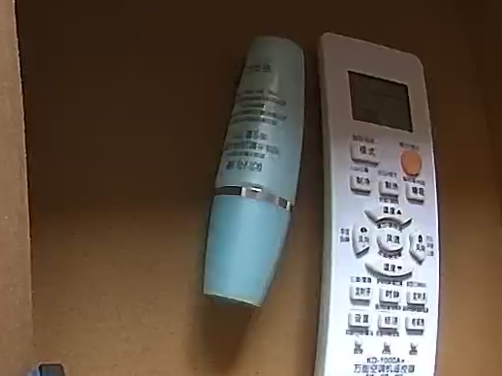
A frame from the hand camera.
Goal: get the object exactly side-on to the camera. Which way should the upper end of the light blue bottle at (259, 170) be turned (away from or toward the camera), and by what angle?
turn it 16 deg toward the camera

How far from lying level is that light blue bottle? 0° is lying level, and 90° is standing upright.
1 deg

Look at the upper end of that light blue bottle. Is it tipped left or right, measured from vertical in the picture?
right

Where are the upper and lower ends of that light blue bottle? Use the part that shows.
(277, 37) and (233, 302)

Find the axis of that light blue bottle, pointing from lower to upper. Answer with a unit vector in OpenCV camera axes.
(0.18, -0.96, 0.23)

